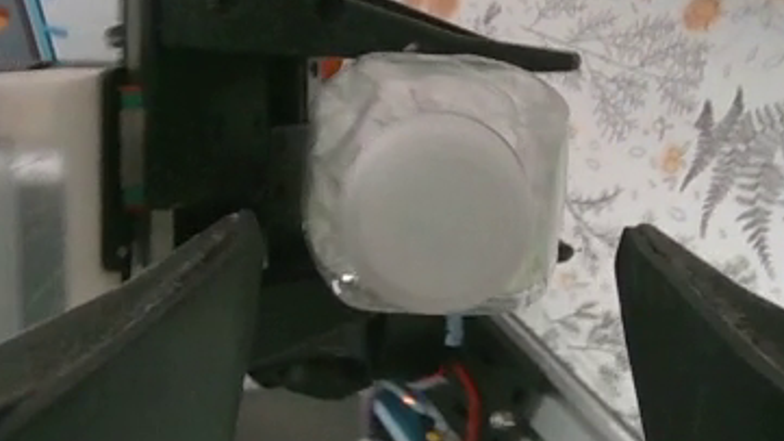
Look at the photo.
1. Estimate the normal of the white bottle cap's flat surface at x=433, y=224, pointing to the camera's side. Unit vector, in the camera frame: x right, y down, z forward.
[-0.08, 0.21, -0.98]
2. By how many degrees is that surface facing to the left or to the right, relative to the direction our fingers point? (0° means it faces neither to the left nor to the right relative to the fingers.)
1 deg left.
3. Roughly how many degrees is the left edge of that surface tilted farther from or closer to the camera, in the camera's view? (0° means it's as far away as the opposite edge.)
2 deg farther.
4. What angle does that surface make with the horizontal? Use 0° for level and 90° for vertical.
53 deg.
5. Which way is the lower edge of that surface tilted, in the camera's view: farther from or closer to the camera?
Farther.
